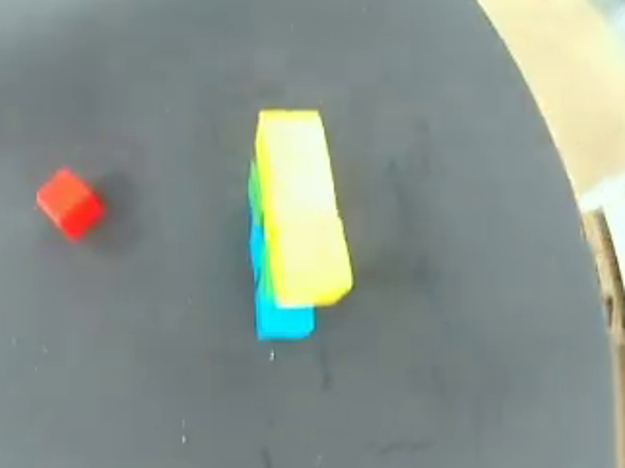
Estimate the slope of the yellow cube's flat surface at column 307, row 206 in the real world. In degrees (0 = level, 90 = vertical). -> 1 deg.
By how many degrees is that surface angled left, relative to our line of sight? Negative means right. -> -12
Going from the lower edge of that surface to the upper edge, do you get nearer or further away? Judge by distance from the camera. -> Further away.
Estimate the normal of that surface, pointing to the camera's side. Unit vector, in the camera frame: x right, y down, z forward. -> x=0.19, y=-0.37, z=-0.91
